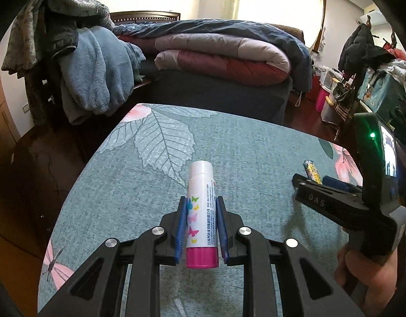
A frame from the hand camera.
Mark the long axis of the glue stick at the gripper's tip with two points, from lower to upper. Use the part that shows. (x=202, y=268) and (x=201, y=160)
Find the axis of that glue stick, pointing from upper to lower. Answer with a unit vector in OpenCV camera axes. x=0.02, y=0.76, z=-0.65
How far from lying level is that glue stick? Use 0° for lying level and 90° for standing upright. 3°
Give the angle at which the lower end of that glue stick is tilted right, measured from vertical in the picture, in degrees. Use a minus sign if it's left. 1
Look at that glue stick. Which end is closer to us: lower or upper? lower
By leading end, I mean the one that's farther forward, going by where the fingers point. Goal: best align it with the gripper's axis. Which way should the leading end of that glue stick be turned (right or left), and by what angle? turn it 1° right
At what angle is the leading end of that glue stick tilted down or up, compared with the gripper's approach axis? 35° up
